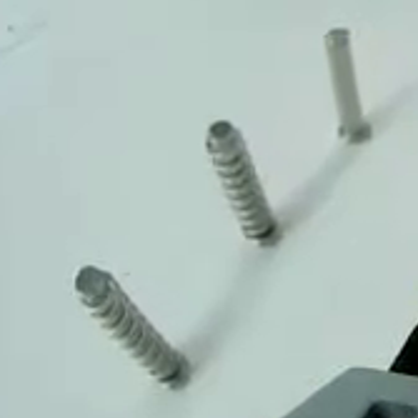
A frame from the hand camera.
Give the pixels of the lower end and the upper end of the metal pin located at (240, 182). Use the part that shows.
(267, 242) and (217, 122)
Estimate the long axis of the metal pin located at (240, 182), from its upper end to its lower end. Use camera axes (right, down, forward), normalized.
[0.33, 0.66, 0.67]
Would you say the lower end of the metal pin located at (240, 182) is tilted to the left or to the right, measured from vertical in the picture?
right
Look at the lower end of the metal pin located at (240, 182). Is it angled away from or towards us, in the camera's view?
away
